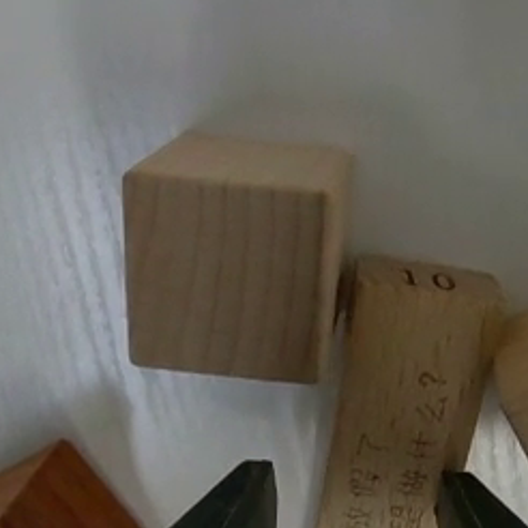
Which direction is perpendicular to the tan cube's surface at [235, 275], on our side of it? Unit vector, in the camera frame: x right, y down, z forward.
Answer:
(-0.16, 0.30, -0.94)
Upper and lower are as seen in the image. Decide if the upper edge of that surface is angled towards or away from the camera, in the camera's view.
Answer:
Towards
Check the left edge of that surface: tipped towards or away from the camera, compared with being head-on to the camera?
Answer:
Away
